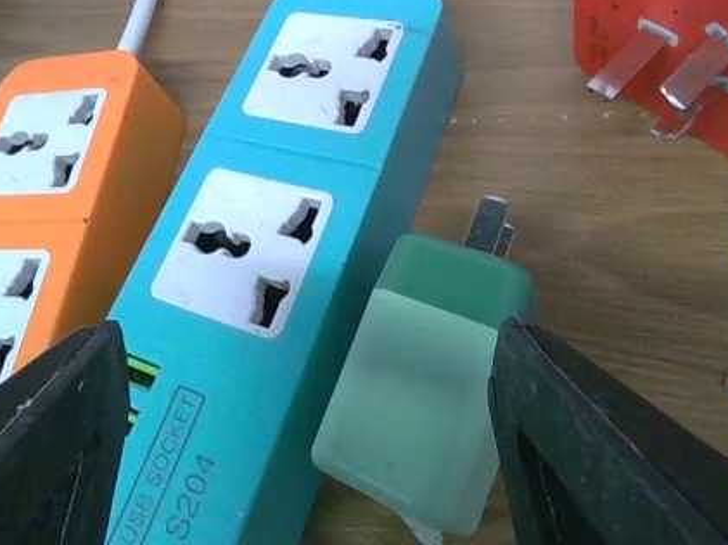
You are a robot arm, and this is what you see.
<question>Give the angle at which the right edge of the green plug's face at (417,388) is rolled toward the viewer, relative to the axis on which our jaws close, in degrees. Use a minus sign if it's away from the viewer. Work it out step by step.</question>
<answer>Normal (right, down, forward): x=-0.26, y=-0.33, z=-0.91
Line between the fingertips: x=1.00, y=-0.02, z=0.07
Result: 19</answer>
